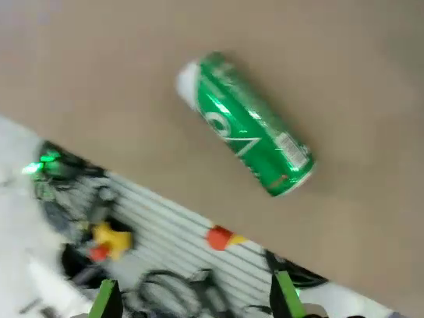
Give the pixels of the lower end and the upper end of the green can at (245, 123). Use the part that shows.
(298, 186) and (189, 63)
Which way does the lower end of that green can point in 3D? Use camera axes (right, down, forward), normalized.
(0.66, 0.75, -0.01)
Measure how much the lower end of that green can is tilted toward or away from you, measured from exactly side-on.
1° toward
